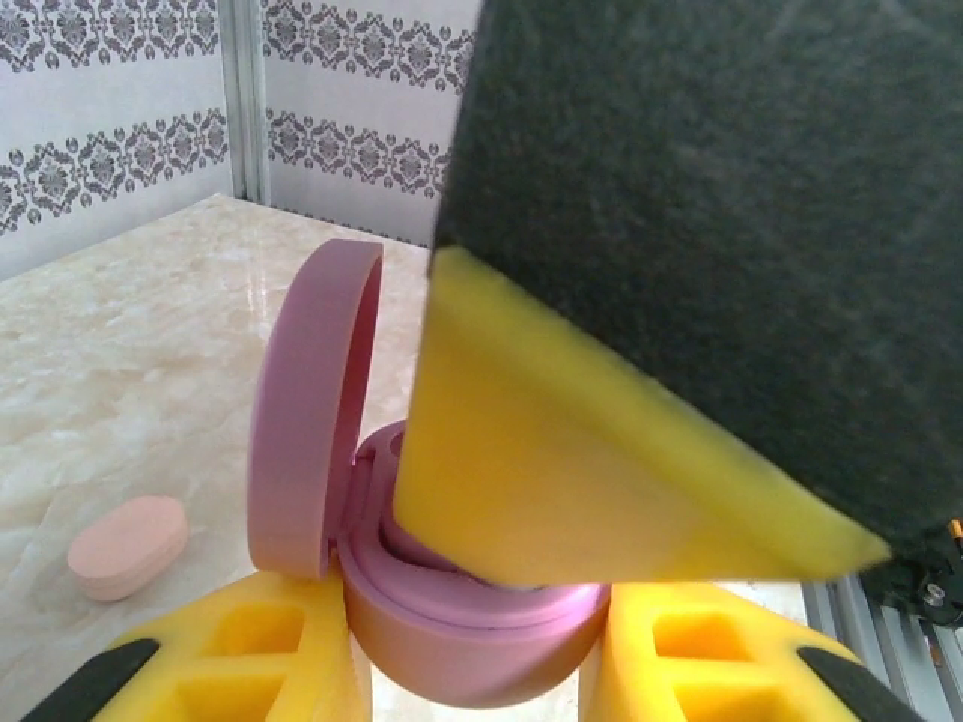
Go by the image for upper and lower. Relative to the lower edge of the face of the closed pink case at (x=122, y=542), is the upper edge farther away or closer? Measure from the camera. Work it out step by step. Normal (right, down, forward): x=0.16, y=-0.81, z=-0.57
Result: farther away
